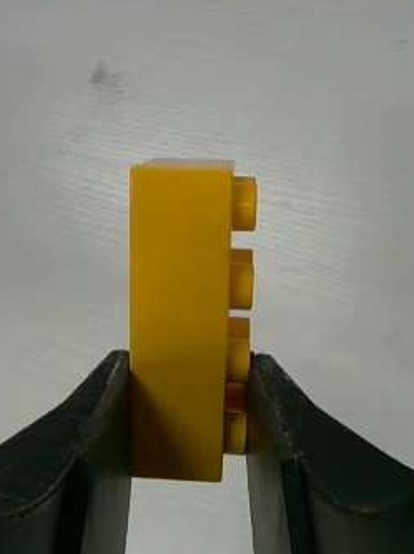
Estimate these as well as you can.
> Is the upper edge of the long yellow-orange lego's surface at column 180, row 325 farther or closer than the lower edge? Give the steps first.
Normal (right, down, forward): [-0.07, 0.20, -0.98]
Result: Closer.
